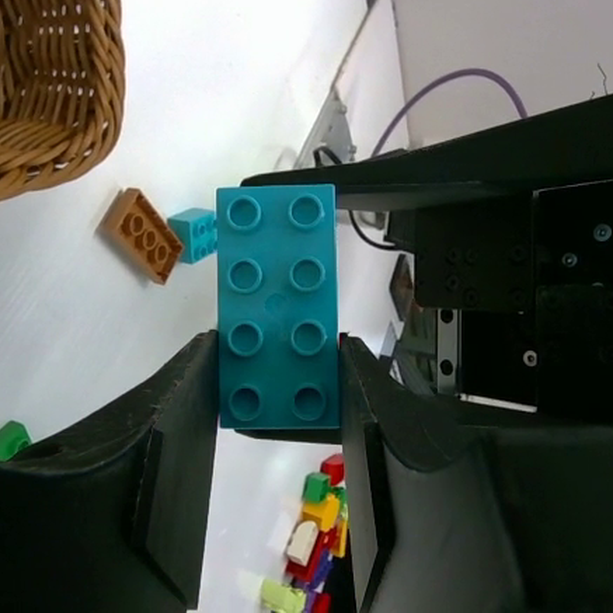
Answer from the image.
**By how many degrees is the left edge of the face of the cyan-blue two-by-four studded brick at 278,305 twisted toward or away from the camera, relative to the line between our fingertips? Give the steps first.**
Normal (right, down, forward): [-0.01, 0.00, -1.00]
Line between the fingertips: [1.00, -0.01, 0.01]
Result: Away by 1°.

